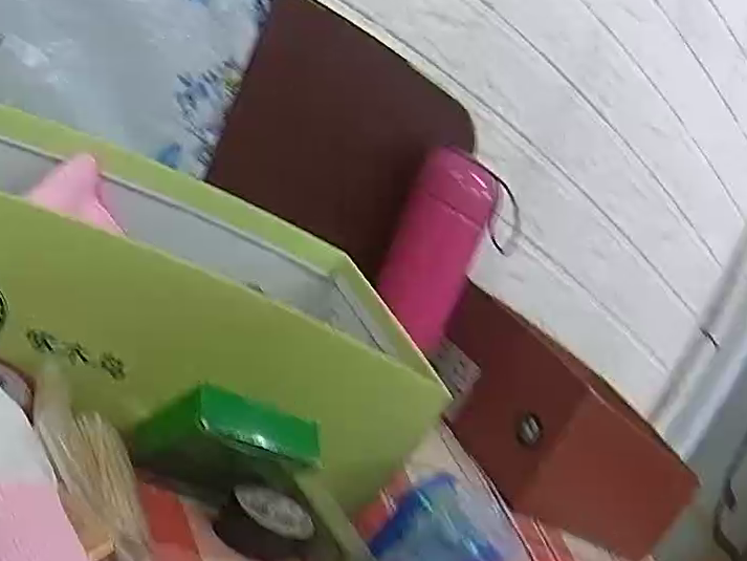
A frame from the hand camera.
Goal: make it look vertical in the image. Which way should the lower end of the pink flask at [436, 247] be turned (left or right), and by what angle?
Turn it 19 degrees right.
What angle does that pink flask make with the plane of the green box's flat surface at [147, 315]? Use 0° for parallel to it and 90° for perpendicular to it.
10 degrees.
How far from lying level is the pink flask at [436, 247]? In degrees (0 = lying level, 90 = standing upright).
81 degrees.
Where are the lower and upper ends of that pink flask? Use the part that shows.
[401, 339] and [467, 153]
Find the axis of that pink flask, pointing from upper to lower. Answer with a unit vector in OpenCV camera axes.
x=-0.39, y=0.92, z=0.10
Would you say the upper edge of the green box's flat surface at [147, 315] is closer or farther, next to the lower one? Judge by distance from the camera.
Closer.
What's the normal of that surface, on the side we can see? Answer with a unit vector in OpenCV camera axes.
x=0.35, y=0.43, z=-0.83
